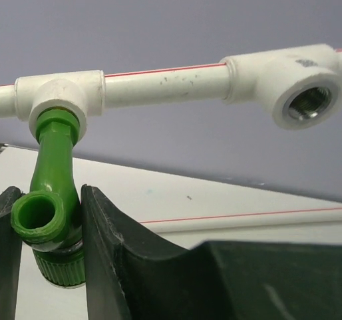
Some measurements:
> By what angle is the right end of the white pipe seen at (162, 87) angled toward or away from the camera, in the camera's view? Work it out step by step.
Ends: right (229, 79); left (104, 94)
Axis, left to right (right, down, forward): [0.96, -0.10, 0.27]
Result: Away by 16°.
